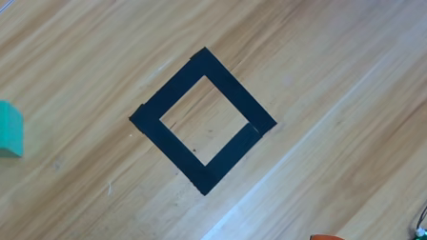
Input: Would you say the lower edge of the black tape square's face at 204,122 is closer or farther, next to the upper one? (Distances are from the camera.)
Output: closer
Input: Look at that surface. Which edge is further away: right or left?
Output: right
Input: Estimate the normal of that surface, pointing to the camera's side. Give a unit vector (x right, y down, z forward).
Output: (0.17, -0.28, -0.94)
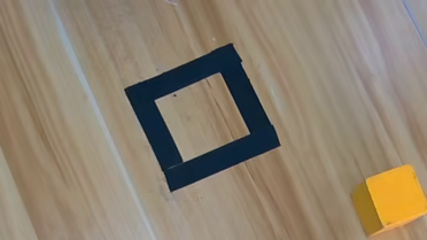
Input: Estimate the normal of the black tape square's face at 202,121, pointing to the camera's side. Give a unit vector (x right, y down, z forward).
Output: (0.00, -0.42, -0.91)
